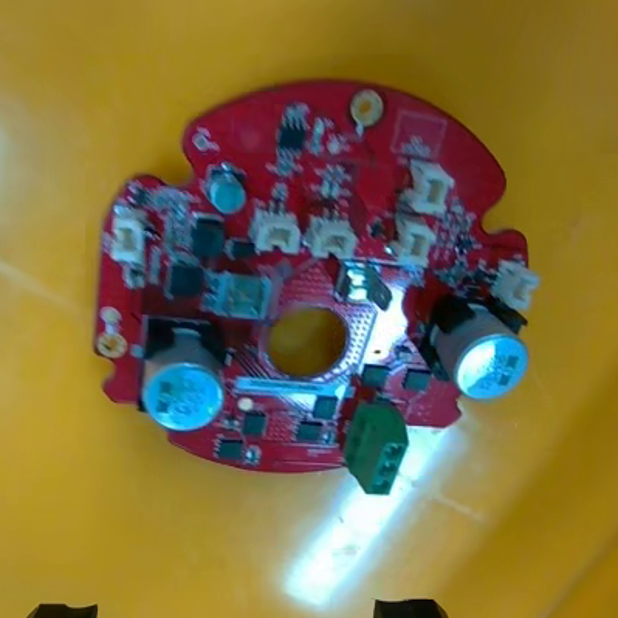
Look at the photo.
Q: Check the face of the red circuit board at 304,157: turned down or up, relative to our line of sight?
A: down
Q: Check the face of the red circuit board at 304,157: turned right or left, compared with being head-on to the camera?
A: right
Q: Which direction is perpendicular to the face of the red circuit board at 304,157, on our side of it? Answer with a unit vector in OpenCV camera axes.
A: (0.21, 0.42, -0.88)
